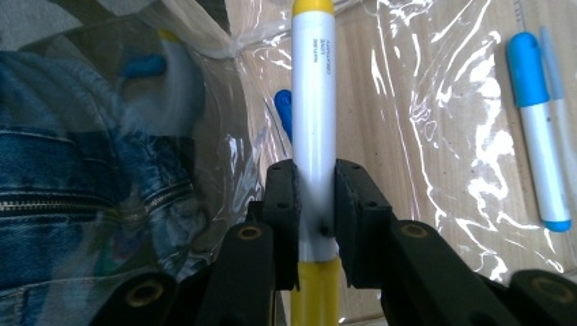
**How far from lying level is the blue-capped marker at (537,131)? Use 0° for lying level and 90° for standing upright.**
1 degree.

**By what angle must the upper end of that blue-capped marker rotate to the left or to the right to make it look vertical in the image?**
Turn it 11 degrees to the right.

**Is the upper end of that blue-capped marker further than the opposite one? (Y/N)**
N

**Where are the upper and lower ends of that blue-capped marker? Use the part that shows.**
(518,34) and (558,231)

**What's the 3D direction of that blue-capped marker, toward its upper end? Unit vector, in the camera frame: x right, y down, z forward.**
x=-0.28, y=-0.95, z=-0.10

